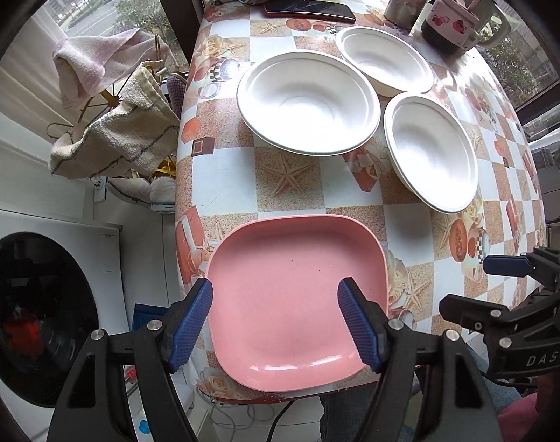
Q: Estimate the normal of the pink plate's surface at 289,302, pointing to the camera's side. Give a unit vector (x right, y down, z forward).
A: (0.05, -0.11, -0.99)
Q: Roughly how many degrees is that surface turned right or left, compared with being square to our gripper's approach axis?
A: 1° right.
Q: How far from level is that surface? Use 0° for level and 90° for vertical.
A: 1°.
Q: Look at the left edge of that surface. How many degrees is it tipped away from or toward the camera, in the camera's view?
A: 5° toward the camera.
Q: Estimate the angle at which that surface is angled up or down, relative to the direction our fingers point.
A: 21° up.
